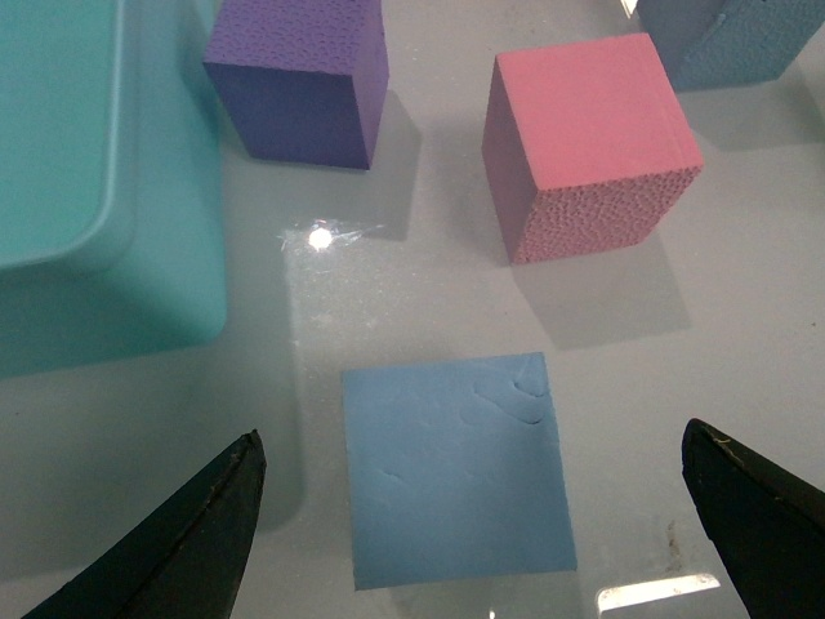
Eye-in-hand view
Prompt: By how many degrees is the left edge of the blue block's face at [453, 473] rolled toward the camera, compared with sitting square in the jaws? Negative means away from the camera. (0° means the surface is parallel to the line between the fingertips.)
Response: -4

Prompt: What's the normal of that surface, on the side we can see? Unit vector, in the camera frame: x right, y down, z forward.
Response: (-0.04, -0.37, -0.93)

